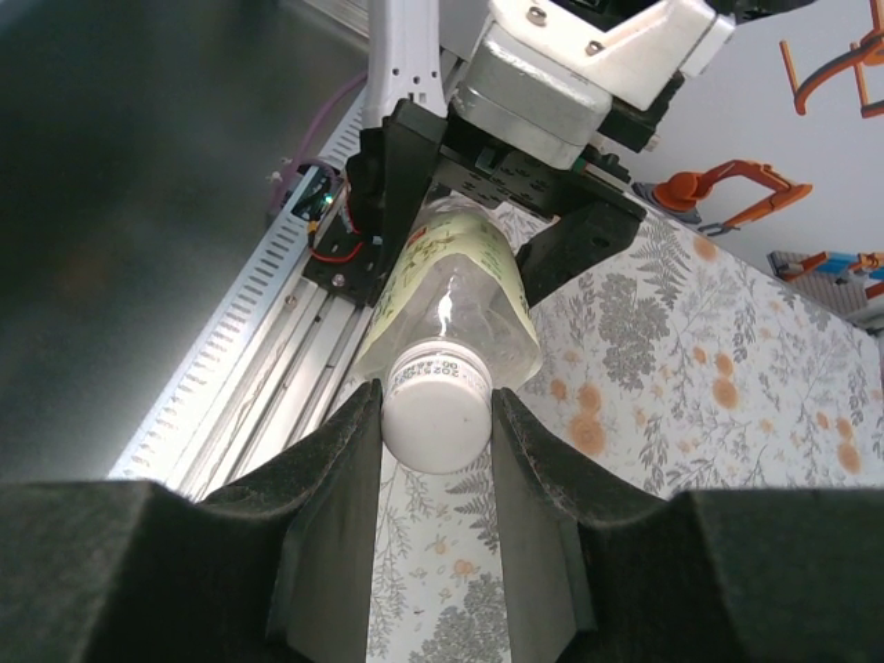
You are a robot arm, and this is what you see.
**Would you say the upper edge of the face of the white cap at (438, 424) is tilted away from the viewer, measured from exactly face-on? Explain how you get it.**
Normal (right, down, forward): x=-0.03, y=0.36, z=-0.93
Result: No

